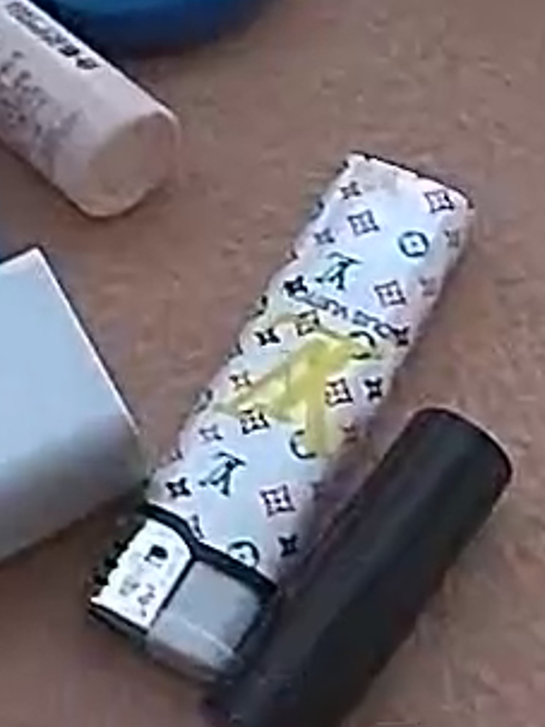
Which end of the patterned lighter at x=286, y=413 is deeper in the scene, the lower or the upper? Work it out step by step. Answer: Ends: upper x=417, y=166; lower x=150, y=658
Axis, lower to upper (right, down, forward): x=0.45, y=-0.81, z=0.38
Result: upper
